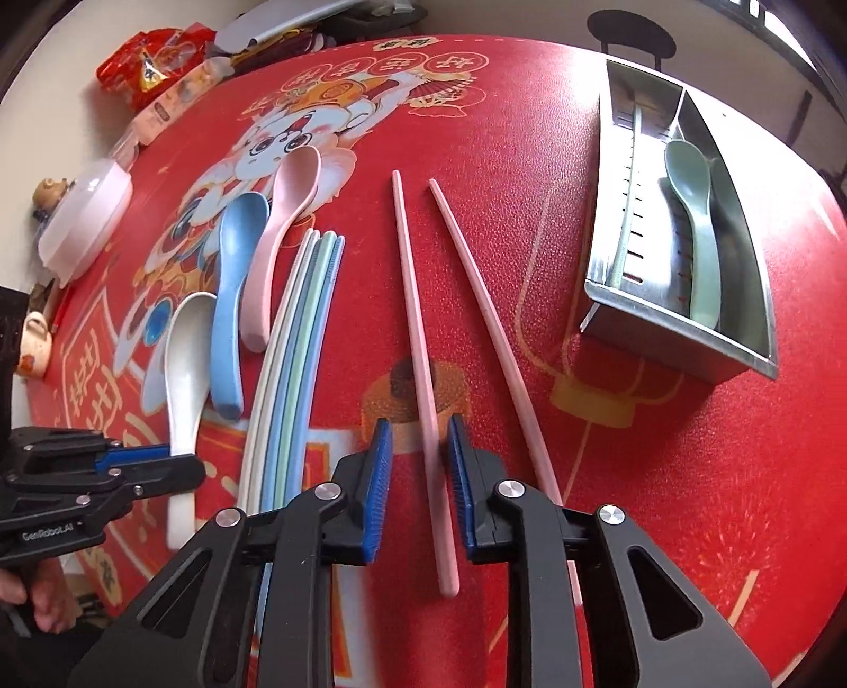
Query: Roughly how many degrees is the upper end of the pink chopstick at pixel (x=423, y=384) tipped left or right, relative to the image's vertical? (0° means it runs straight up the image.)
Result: Left by 8°.
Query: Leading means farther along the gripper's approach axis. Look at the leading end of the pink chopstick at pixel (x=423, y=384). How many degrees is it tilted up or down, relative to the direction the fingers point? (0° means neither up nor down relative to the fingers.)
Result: Up by 54°.
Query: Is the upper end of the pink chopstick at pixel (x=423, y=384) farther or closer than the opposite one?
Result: Farther.
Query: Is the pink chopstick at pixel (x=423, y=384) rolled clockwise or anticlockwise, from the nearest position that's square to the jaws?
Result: Anticlockwise.
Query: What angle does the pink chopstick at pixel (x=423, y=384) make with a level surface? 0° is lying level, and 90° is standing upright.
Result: 1°.
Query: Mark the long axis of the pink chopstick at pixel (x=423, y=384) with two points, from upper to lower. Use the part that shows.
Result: (x=394, y=170) and (x=451, y=597)
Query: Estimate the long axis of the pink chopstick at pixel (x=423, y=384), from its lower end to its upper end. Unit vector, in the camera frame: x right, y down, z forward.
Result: [-0.13, -0.92, 0.37]
